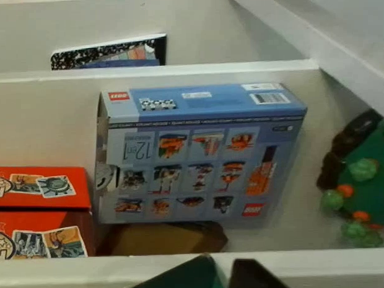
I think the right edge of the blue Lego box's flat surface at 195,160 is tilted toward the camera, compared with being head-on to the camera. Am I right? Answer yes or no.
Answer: No
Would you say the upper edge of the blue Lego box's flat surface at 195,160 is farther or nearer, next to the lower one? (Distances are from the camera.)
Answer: Nearer
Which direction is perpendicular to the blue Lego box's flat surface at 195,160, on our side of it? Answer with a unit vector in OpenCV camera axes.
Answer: [0.29, 0.51, -0.81]
